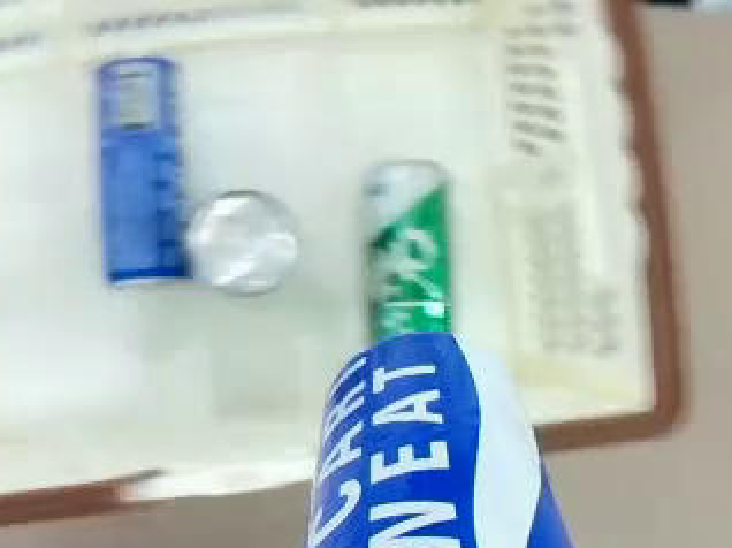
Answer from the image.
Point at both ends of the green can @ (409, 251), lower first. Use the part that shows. (411, 340) and (408, 161)
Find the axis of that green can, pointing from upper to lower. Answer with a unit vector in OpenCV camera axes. [0.02, 1.00, -0.05]
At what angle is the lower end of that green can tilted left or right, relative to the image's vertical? right by 1 degree
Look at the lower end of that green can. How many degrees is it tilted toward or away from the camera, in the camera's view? toward the camera by 5 degrees
